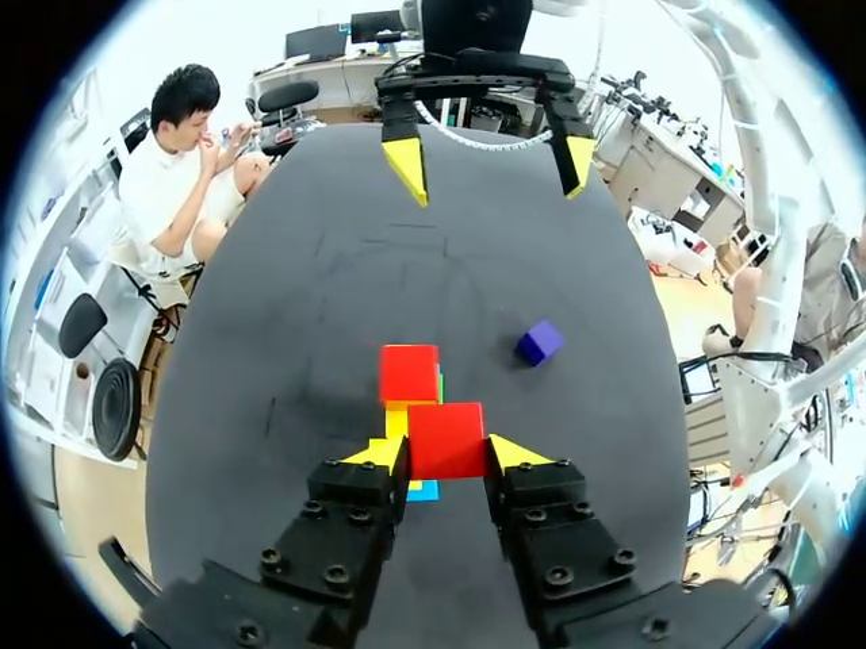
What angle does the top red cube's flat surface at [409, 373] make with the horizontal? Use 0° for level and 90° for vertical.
2 degrees.

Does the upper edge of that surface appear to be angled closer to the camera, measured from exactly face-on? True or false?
False.

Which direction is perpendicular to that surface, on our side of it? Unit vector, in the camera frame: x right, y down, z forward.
[0.03, -0.45, -0.89]

